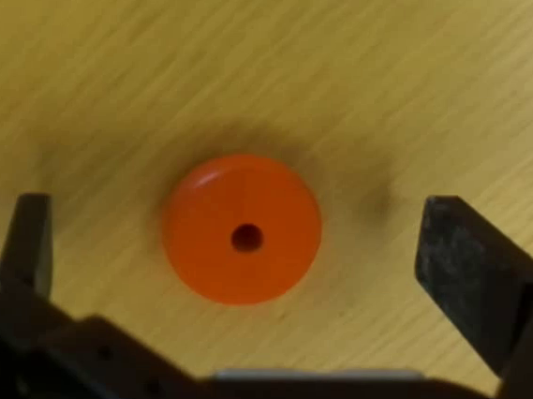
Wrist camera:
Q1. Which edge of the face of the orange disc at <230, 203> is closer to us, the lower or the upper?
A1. Upper.

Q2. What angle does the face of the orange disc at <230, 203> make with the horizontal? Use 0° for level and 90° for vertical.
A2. 3°.

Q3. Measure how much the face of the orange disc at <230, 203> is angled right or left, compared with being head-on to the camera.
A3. 10° right.

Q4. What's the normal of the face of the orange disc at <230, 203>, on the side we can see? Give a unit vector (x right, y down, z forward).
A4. [0.21, 0.36, -0.91]

